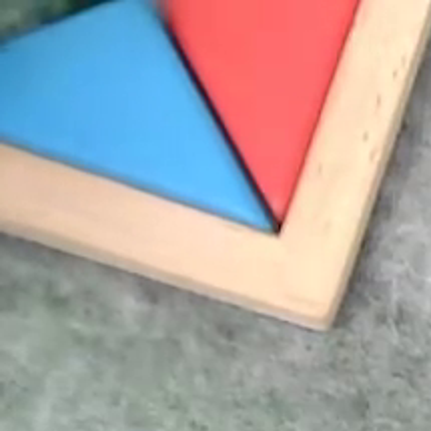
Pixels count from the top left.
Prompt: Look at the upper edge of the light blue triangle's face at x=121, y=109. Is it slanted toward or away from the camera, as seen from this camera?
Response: away

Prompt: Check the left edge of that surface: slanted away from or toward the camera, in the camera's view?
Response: away

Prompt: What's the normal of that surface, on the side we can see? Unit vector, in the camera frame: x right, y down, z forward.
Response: x=-0.14, y=-0.25, z=-0.96

